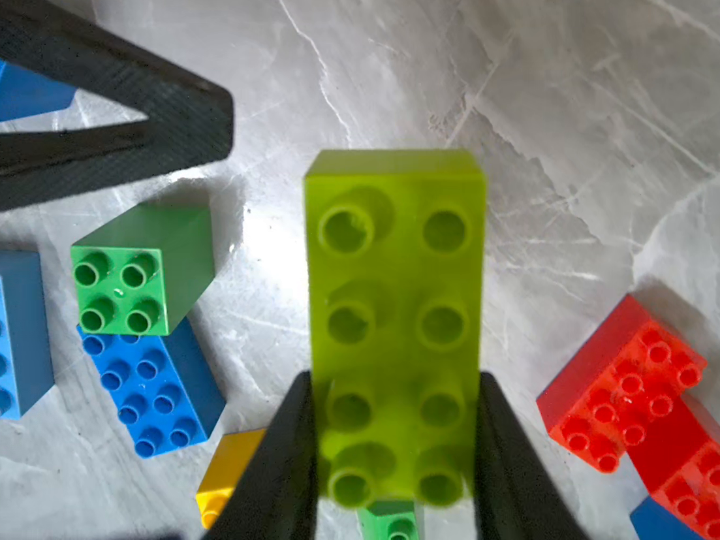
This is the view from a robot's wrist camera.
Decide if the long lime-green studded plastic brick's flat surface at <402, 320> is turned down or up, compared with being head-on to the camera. down
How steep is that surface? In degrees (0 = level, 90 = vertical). 2 degrees
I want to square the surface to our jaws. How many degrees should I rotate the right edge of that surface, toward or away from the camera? 0 degrees
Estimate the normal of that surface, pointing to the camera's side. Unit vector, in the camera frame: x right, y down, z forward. x=-0.07, y=0.43, z=-0.90
